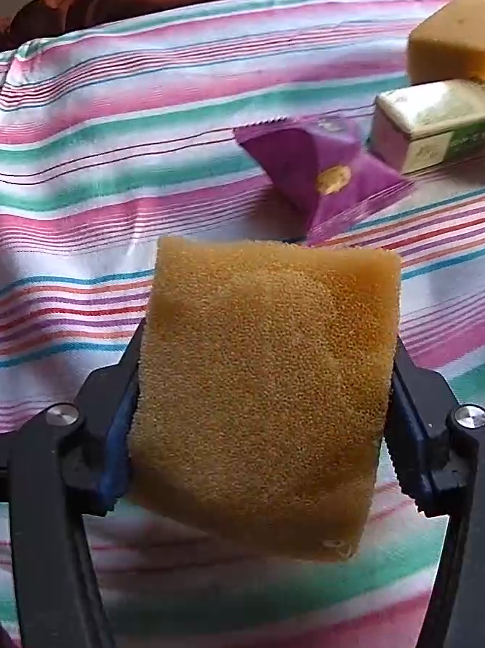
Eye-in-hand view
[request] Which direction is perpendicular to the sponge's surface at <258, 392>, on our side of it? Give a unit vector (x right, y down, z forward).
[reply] x=-0.09, y=-0.19, z=-0.98
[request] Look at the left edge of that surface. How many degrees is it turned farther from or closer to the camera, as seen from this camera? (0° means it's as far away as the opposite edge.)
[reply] 3° farther
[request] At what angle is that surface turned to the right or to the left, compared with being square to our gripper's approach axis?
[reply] 4° left
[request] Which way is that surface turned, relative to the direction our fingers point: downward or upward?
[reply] up
